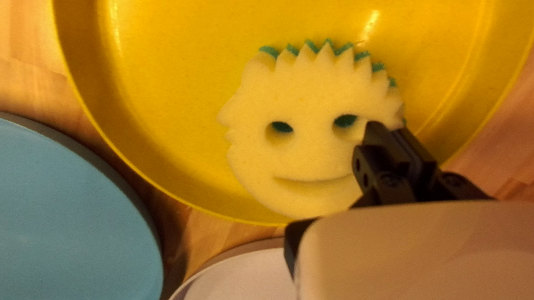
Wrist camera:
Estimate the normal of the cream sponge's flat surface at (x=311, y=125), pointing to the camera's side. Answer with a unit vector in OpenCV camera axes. (-0.12, 0.42, -0.90)
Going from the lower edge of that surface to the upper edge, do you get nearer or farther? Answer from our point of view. nearer
